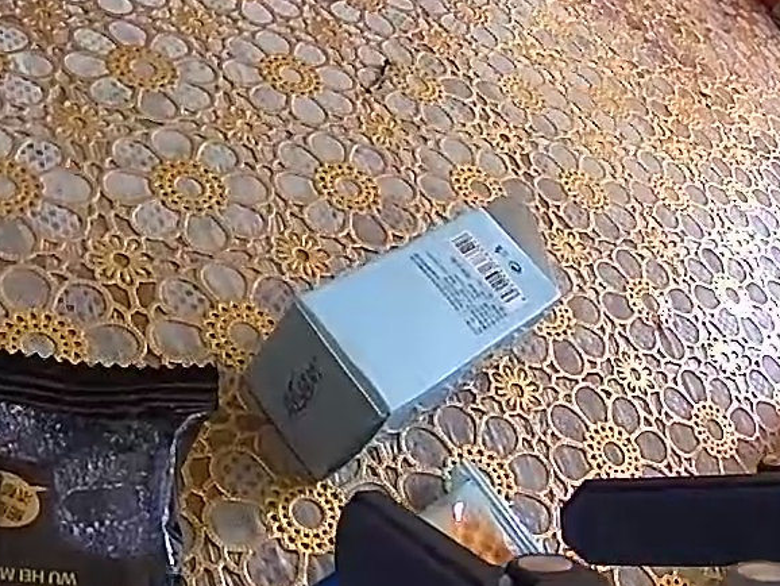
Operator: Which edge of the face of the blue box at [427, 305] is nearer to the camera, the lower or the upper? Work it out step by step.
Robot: Normal (right, down, forward): x=0.47, y=-0.57, z=-0.67
Result: lower
